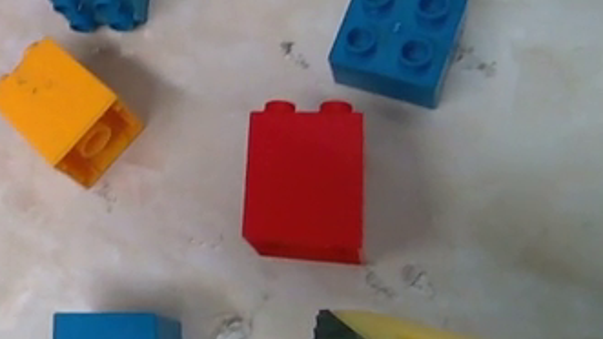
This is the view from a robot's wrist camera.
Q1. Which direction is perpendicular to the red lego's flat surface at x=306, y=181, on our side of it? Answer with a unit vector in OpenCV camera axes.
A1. [-0.10, -0.25, -0.96]

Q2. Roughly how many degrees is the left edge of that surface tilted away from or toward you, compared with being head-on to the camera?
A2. Away from me by 5°.

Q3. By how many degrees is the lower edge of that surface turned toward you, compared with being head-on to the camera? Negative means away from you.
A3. 14

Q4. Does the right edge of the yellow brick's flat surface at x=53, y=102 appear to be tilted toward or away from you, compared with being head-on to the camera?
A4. Toward me.

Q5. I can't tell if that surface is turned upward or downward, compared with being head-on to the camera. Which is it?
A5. Upward.

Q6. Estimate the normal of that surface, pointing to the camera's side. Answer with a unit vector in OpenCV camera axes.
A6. [-0.11, -0.26, -0.96]

